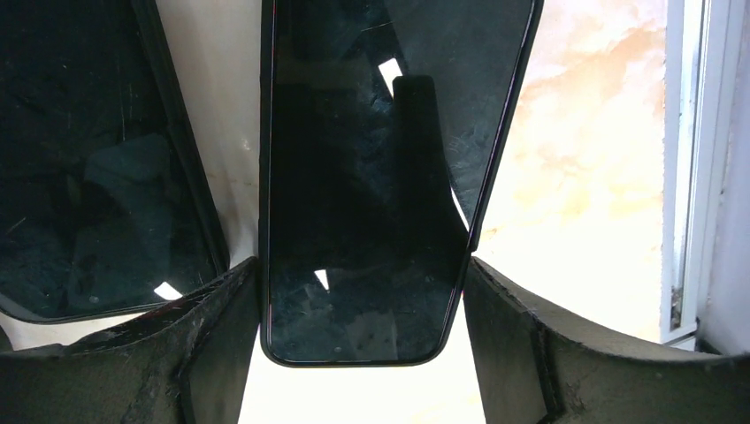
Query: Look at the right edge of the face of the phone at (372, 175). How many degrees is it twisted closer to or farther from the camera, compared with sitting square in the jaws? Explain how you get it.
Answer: Normal (right, down, forward): [0.13, 0.43, -0.89]
Line between the fingertips: [1.00, 0.01, 0.01]
Result: 7 degrees farther from the camera
